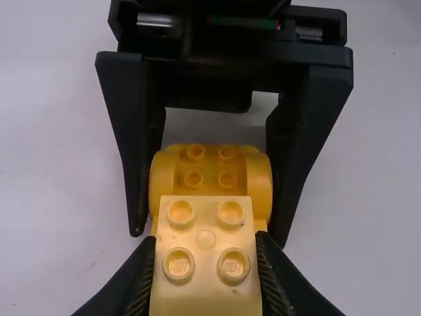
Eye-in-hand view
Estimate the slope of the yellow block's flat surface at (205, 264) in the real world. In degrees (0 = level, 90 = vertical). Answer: 3°
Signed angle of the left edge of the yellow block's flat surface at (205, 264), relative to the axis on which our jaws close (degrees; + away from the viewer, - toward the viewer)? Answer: -1
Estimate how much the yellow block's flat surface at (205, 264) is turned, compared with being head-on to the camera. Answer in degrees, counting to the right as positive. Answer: 1
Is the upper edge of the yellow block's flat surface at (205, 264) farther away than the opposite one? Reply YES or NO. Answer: YES
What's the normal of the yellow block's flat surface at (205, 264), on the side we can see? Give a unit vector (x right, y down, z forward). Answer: [0.04, -0.53, -0.84]
